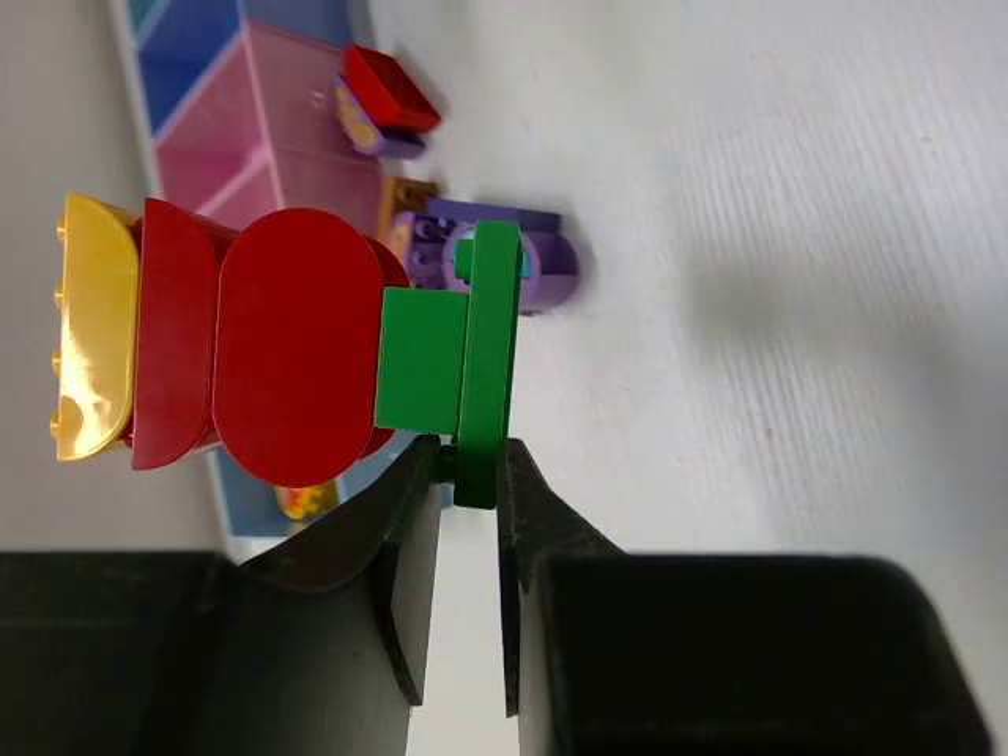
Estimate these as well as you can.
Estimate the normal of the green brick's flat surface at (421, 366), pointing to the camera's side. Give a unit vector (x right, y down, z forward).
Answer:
(0.02, 0.03, -1.00)
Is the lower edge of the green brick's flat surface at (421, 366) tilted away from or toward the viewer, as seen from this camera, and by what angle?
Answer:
away by 1°
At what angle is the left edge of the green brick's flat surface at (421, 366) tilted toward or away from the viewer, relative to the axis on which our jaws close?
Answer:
toward by 1°
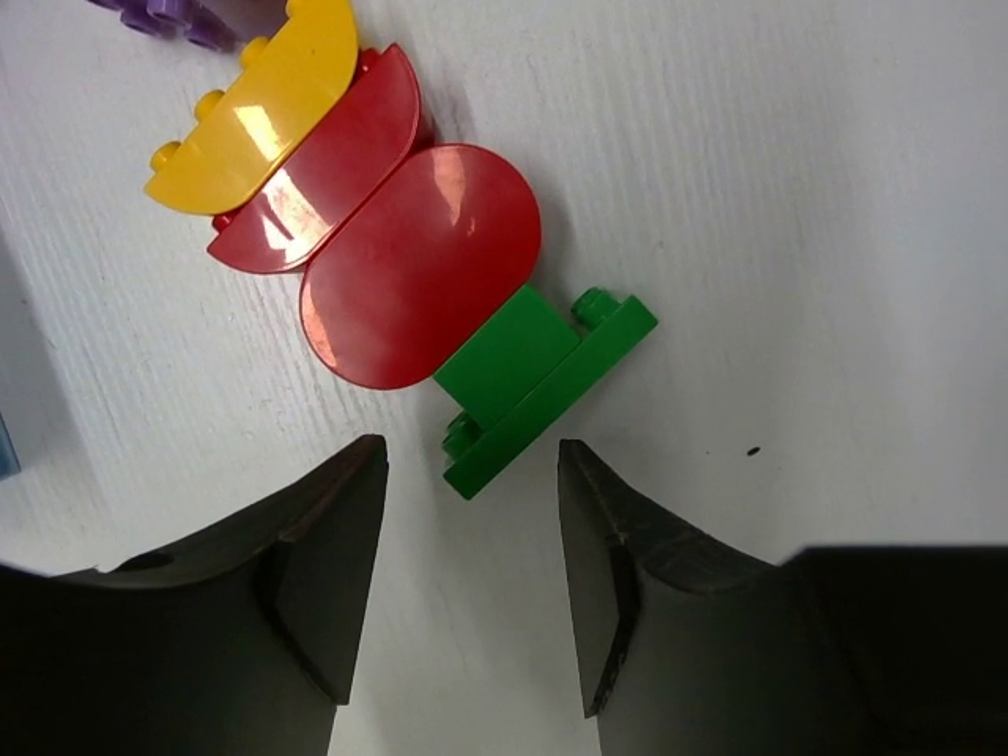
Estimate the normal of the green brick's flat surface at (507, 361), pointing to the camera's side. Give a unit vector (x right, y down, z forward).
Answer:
(0.03, 0.19, -0.98)
